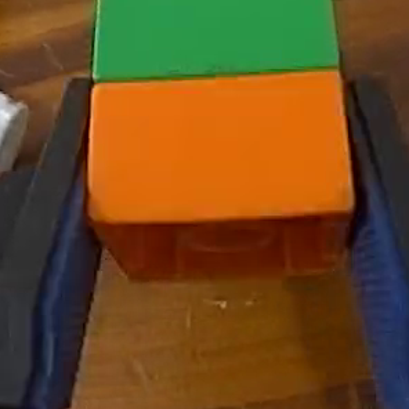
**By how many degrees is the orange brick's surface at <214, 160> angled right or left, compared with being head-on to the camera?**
4° left

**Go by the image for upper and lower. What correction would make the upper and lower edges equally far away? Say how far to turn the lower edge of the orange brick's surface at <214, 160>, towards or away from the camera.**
Turn it 21° away from the camera

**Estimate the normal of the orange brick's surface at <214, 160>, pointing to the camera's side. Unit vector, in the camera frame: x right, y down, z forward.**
(-0.08, -0.31, -0.95)

